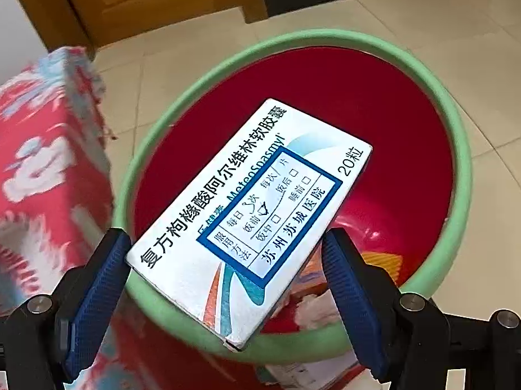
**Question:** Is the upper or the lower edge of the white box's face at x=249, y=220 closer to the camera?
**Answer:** the lower edge

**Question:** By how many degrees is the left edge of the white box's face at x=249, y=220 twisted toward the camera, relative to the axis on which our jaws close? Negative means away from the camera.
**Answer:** -5

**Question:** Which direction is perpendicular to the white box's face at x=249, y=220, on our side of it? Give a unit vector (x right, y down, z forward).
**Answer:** [-0.01, -0.49, -0.87]

